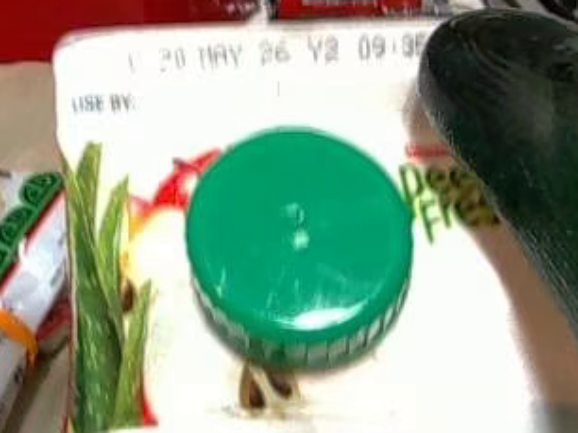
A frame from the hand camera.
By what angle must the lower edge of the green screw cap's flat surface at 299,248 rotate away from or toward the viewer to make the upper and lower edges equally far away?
Turn it away from the viewer by 21 degrees
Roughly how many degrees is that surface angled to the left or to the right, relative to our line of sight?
To the right by 3 degrees
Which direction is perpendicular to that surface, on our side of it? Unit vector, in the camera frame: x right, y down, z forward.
(0.04, -0.39, -0.92)
